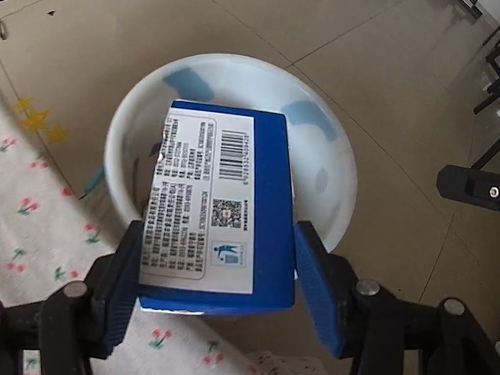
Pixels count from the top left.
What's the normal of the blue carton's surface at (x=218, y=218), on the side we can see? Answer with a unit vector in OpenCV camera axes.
x=0.19, y=-0.46, z=-0.87
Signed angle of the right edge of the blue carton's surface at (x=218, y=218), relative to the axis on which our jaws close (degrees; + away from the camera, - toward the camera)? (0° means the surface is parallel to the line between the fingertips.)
5
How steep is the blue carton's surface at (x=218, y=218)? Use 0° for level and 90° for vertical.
8 deg
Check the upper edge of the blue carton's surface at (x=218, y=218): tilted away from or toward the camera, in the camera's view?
Away from the camera
